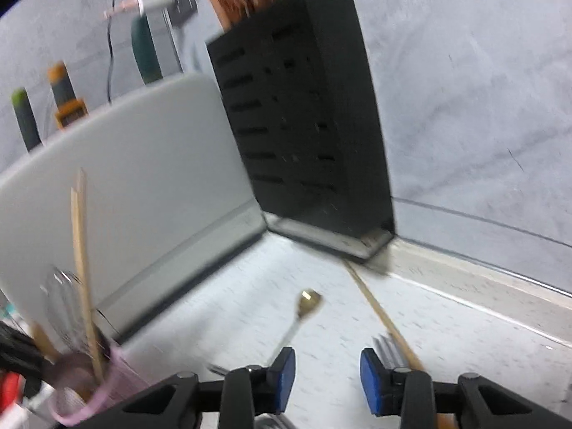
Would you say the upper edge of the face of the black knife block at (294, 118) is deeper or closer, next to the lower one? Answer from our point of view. Closer
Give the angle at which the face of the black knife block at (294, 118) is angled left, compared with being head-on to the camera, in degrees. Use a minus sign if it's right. 50
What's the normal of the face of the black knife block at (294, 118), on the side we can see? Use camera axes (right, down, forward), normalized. [-0.74, 0.47, -0.49]
